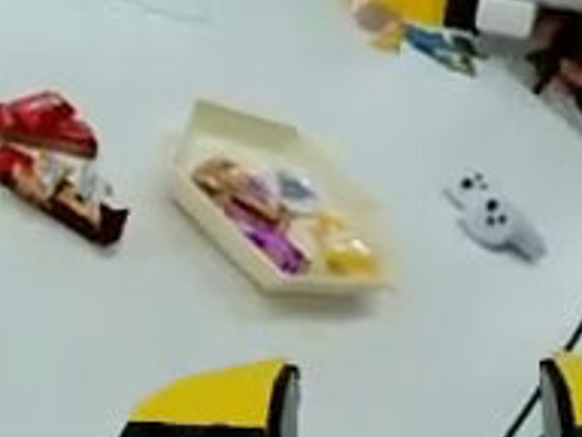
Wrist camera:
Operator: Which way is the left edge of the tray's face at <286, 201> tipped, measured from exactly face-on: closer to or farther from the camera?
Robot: closer
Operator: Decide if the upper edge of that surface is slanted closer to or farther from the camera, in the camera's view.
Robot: farther
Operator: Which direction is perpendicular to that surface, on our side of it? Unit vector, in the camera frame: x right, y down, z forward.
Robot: x=0.58, y=-0.67, z=-0.46
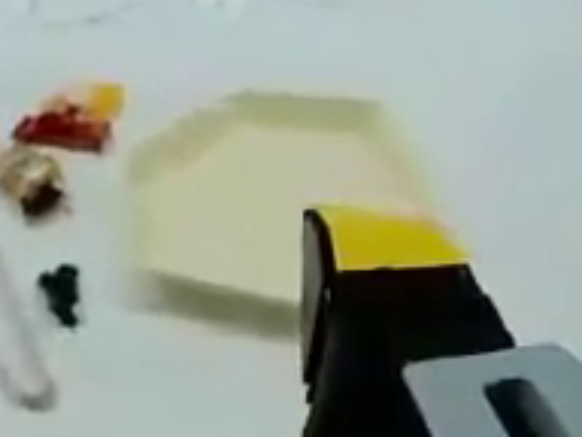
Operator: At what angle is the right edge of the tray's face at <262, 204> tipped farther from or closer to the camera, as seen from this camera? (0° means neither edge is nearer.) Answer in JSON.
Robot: {"direction": "closer", "degrees": 4}
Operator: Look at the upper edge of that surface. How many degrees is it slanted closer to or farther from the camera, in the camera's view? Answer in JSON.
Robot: {"direction": "farther", "degrees": 46}
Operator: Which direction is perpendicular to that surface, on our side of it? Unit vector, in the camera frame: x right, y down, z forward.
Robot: x=-0.02, y=-0.70, z=-0.71
